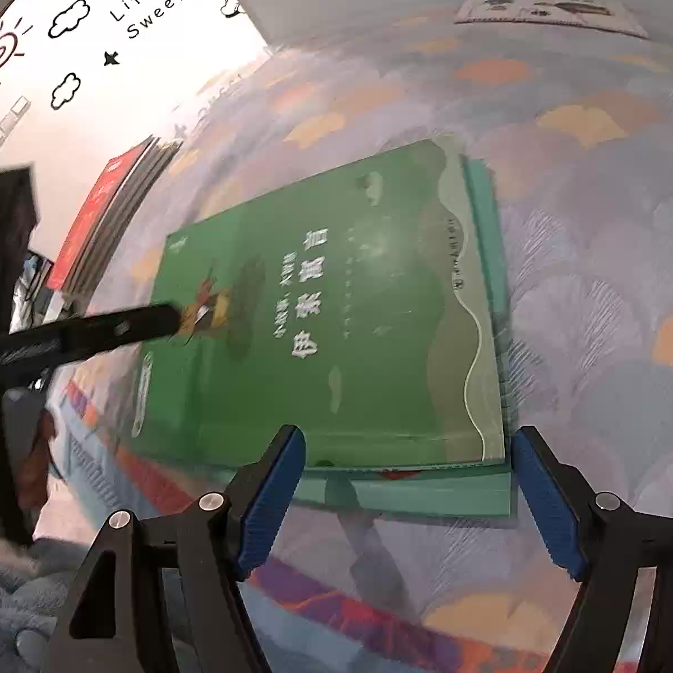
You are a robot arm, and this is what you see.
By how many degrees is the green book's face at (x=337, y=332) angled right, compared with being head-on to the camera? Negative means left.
-28
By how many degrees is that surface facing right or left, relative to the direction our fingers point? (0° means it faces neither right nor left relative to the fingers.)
20 degrees left
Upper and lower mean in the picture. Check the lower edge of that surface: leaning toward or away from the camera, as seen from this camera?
toward
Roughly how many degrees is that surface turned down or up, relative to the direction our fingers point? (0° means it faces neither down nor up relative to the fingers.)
34 degrees up
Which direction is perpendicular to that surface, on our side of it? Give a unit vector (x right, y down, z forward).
x=-0.45, y=-0.32, z=-0.83
